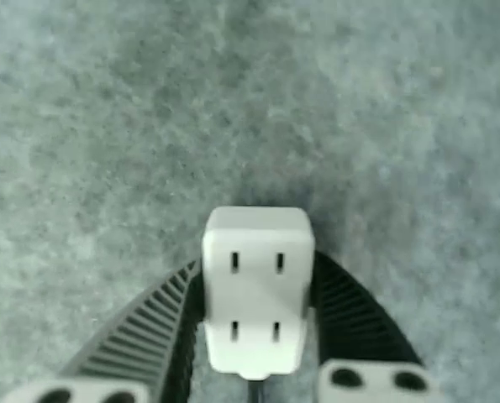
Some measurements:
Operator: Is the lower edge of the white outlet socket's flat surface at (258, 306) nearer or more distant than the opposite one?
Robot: more distant
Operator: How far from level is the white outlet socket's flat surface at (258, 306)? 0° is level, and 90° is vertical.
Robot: 5 degrees
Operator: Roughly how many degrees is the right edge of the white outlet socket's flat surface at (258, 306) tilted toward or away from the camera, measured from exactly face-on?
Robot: 2 degrees away
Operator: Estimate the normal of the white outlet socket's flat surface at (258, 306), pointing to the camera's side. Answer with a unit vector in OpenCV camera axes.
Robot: [0.02, 0.34, -0.94]
